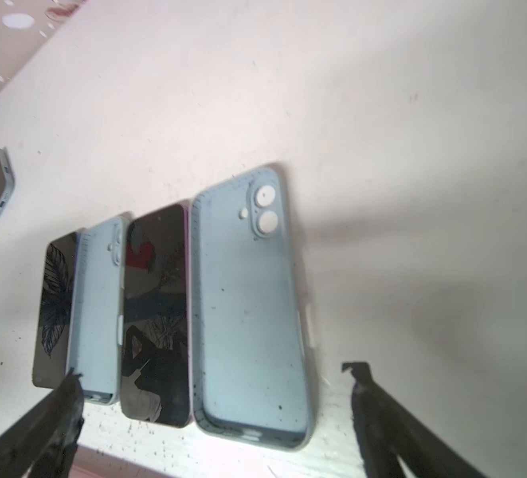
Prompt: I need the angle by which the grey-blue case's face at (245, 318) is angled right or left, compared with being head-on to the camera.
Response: 28 deg left

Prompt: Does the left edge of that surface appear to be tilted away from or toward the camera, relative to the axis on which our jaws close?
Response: away

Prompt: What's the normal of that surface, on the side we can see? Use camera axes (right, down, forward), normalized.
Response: x=-0.40, y=-0.22, z=-0.89

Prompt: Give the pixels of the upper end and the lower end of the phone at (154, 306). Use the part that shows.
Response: (154, 203) and (154, 430)

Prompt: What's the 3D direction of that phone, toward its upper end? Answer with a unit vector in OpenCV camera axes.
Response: x=-0.12, y=-0.96, z=0.26

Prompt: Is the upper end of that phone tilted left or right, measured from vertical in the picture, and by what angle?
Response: 0 deg

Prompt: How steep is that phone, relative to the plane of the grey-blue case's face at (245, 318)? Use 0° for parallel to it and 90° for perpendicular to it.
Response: 2 deg

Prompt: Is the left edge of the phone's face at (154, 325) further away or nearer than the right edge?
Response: further away

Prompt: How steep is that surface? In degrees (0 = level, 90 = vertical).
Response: 2 deg

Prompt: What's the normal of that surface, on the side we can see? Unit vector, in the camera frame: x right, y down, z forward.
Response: x=-0.41, y=-0.20, z=-0.89

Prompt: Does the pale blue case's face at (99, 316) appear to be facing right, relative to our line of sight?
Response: no

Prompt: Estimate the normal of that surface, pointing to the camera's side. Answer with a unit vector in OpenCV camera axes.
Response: x=-0.40, y=-0.22, z=-0.89

